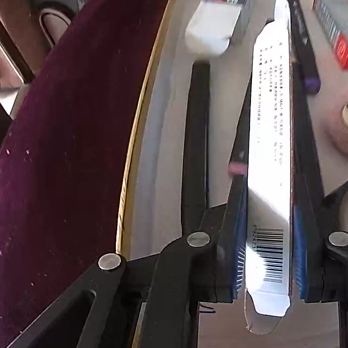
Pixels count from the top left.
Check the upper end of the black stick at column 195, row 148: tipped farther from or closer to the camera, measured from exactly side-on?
Farther
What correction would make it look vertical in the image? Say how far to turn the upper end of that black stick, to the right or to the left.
Turn it 2° left
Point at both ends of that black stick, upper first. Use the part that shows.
column 201, row 60 and column 194, row 236
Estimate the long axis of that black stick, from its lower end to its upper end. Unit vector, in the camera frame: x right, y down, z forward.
[0.07, -0.91, 0.41]
